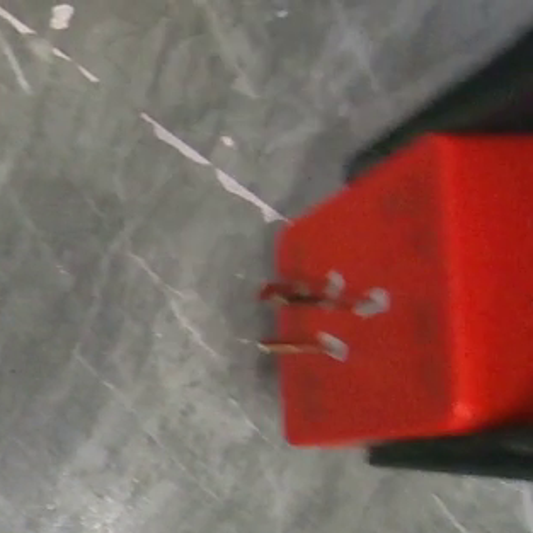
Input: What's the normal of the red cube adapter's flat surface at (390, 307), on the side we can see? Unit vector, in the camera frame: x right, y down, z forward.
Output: x=-0.89, y=-0.03, z=-0.46
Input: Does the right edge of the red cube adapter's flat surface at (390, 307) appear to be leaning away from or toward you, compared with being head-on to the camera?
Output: toward
